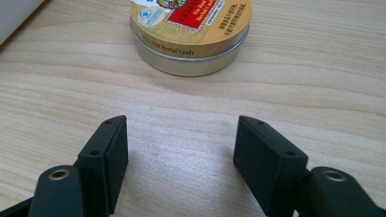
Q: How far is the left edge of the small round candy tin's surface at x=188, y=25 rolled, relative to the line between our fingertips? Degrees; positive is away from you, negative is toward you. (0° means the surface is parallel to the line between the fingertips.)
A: 1
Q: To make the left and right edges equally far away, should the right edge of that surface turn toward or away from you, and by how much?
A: Turn it toward me by 6 degrees.
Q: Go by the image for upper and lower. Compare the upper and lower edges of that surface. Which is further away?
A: Upper.
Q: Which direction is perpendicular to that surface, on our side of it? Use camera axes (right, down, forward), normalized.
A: x=0.09, y=-0.54, z=-0.84
